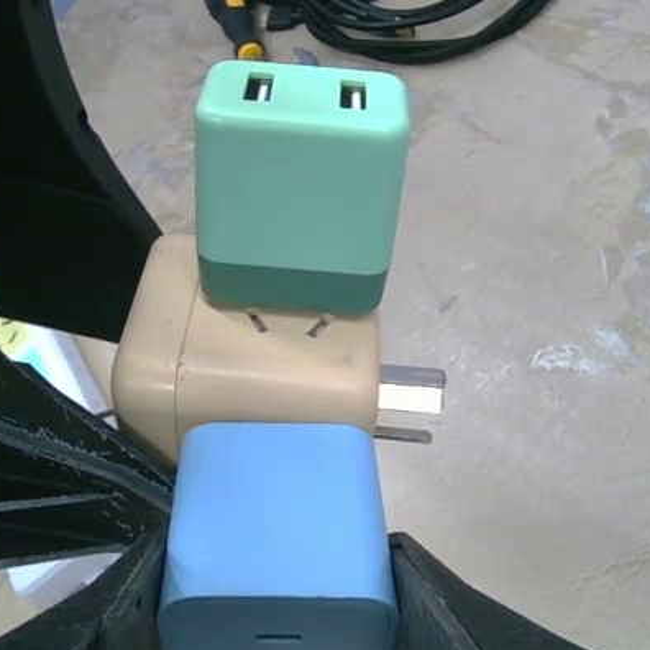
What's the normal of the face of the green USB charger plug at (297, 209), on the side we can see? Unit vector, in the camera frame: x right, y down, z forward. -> x=-0.04, y=0.64, z=-0.77
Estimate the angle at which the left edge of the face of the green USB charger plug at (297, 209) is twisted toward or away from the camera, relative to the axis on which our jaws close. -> 5° away from the camera
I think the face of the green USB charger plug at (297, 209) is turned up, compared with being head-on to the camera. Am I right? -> no
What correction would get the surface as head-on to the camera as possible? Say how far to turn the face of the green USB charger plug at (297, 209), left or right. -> turn it 5° right
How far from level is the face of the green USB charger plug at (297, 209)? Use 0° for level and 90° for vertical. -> 70°
